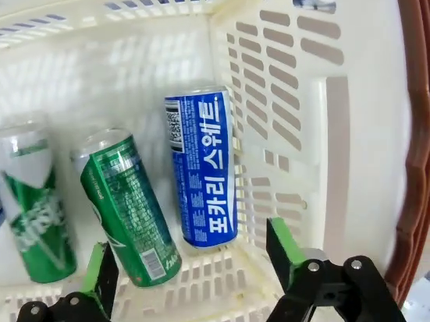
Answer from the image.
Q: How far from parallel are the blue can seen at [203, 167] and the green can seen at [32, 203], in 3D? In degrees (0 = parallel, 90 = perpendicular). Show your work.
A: Ends: upper [191, 89]; lower [214, 246]
Axis, lower to upper (right, down, forward): x=-0.13, y=-0.95, z=-0.27
Other ends: upper [19, 123]; lower [54, 281]
Other axis, lower to upper: x=0.00, y=-0.96, z=-0.29
Result: 8 degrees
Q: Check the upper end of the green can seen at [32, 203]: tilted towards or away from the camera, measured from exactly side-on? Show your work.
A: Ends: upper [19, 123]; lower [54, 281]
Axis, lower to upper (right, down, forward): x=0.00, y=-0.96, z=-0.29
Result: Towards
